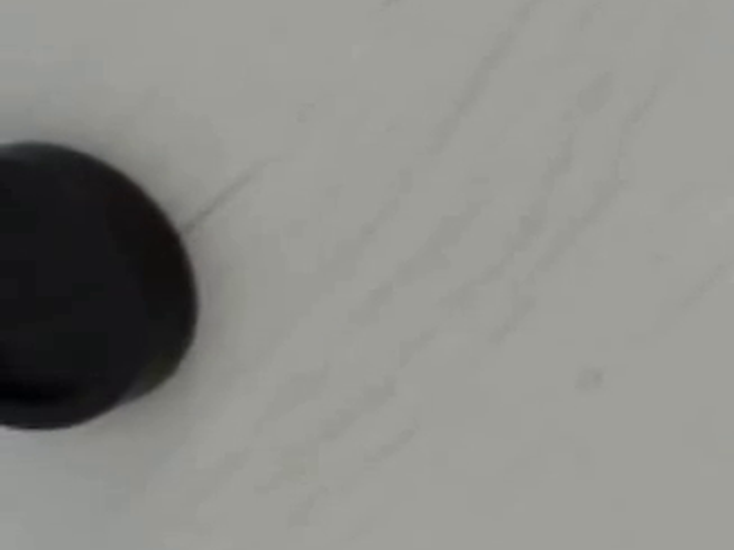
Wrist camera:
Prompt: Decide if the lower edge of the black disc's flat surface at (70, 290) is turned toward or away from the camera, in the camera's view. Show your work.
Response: Normal (right, down, forward): (-0.59, 0.26, -0.77)
Result: away

